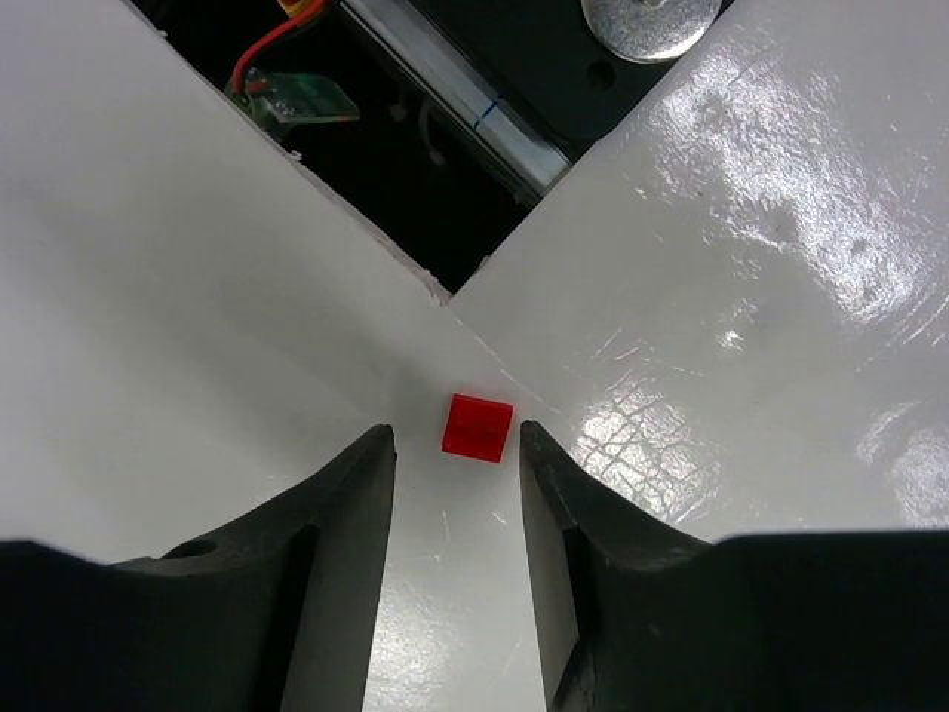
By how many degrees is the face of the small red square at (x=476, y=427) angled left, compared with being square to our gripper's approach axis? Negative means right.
1
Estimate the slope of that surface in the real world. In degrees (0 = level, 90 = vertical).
1 degree
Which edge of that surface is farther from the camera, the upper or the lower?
the lower edge
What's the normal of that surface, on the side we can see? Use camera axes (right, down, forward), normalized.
x=-0.02, y=0.28, z=-0.96
